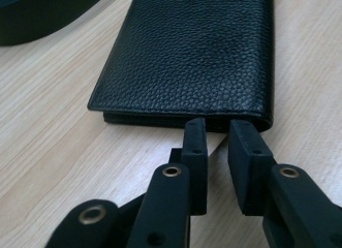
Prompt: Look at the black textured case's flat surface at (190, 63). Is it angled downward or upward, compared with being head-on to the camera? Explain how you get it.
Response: Normal (right, down, forward): (-0.29, -0.43, -0.85)
Result: Up.

